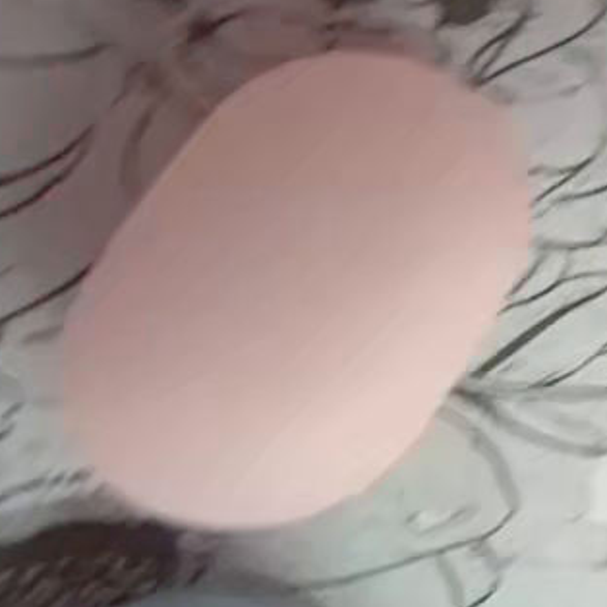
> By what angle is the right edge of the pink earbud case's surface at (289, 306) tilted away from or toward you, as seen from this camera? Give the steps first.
Normal (right, down, forward): [-0.05, 0.09, -0.99]
Result: Toward me by 3°.
